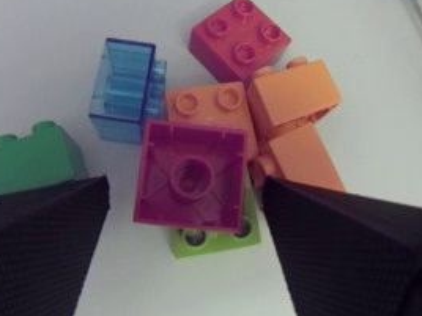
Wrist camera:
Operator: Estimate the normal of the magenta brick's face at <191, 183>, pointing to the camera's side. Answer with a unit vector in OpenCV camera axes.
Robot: x=0.06, y=-0.29, z=-0.96
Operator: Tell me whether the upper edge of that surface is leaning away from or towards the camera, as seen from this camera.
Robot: away
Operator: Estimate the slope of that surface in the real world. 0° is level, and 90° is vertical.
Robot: 7 degrees
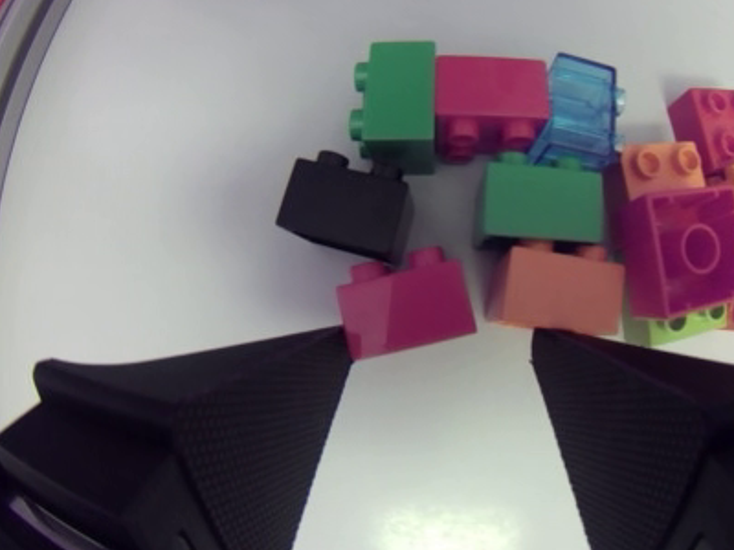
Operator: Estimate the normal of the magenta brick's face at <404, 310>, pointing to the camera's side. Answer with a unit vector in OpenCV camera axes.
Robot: x=-0.19, y=-0.03, z=-0.98
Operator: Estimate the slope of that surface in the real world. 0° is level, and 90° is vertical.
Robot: 2 degrees
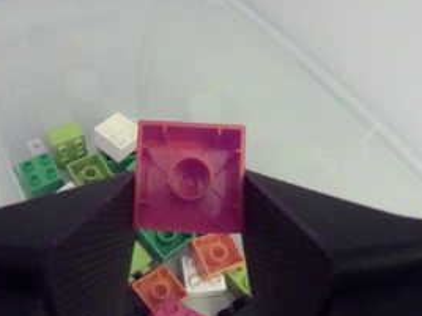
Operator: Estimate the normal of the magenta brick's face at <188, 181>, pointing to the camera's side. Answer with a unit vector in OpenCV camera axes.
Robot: x=0.05, y=-0.09, z=-0.99
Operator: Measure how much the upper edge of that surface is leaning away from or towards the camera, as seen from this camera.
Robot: away by 2 degrees
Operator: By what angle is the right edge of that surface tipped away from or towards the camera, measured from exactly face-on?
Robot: 0 degrees
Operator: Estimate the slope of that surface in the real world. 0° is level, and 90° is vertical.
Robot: 31 degrees
